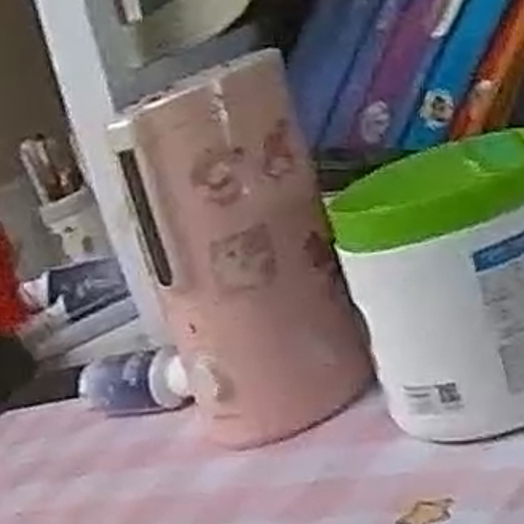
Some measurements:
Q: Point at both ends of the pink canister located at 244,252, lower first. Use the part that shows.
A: 307,427 and 191,77
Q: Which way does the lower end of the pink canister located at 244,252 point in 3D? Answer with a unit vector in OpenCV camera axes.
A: (0.35, 0.91, 0.20)
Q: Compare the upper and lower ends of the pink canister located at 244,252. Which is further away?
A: The lower end
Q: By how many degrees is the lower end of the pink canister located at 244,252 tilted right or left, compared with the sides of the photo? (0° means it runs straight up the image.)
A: Right by 18 deg
